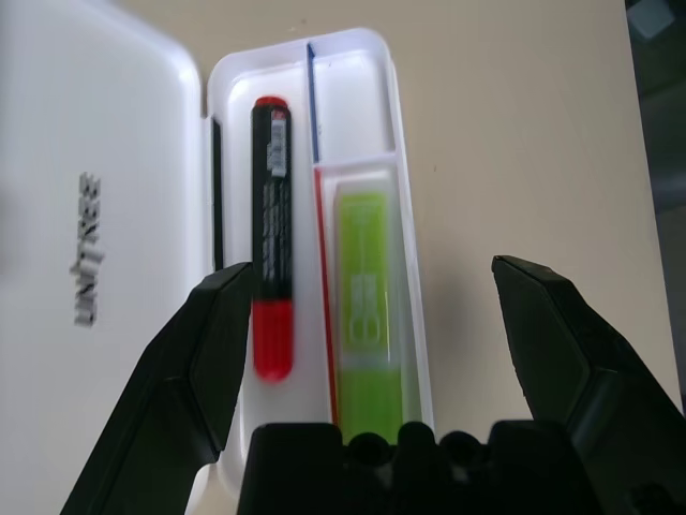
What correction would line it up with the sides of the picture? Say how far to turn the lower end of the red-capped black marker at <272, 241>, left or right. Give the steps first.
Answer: Ends: lower <273, 381>; upper <271, 96>
Result: 0 deg.
